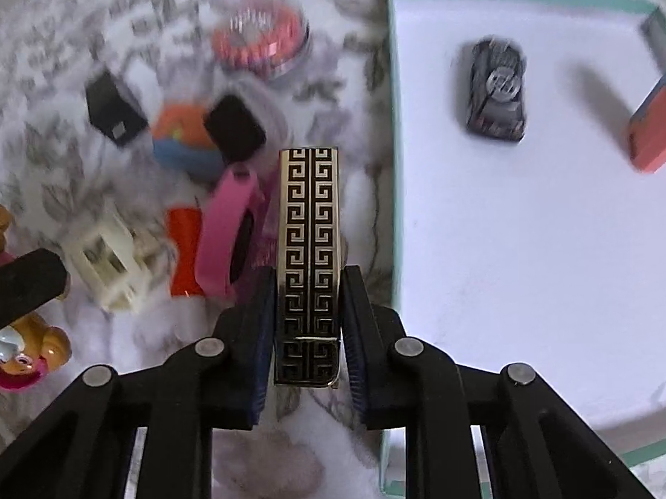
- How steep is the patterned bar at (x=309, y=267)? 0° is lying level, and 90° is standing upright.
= 7 deg
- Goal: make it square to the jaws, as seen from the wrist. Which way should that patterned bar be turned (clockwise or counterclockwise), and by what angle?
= Turn it 2 deg CCW
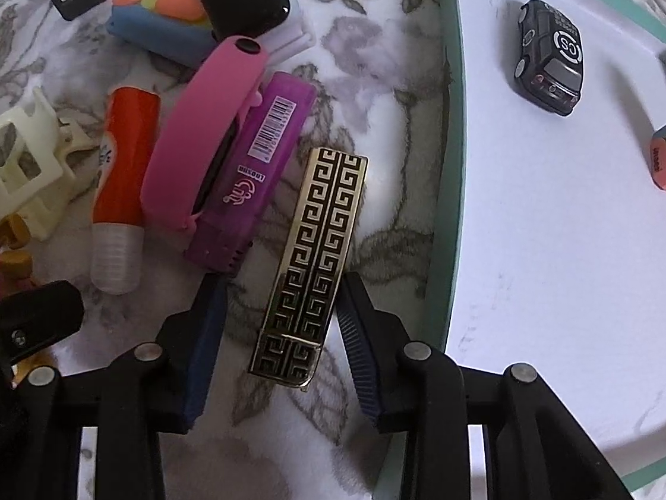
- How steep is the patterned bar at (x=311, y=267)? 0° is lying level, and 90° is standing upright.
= 2 deg
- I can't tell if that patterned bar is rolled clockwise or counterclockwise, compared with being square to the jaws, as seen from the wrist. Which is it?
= CW
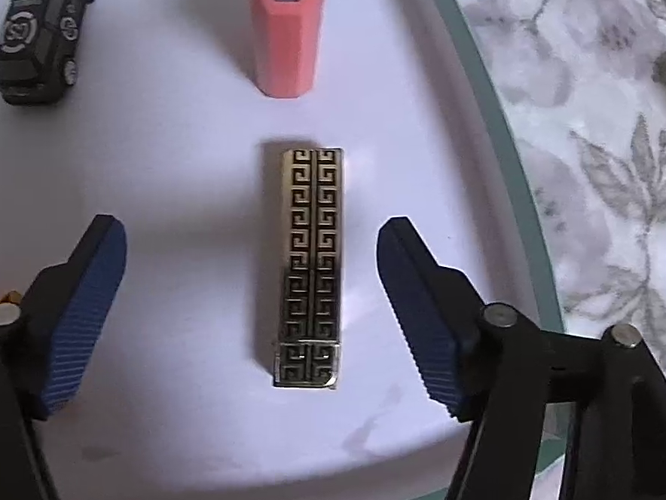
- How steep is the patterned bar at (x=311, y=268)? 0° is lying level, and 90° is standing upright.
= 0 deg
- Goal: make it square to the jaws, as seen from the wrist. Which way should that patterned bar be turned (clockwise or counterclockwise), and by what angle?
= Turn it 6 deg CCW
